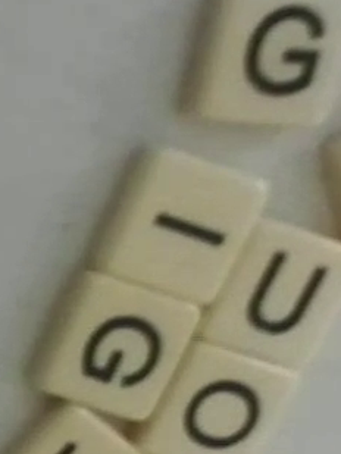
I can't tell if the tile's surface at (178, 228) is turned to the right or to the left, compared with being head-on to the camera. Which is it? Right.
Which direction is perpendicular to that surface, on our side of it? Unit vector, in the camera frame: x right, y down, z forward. (0.52, 0.14, -0.85)
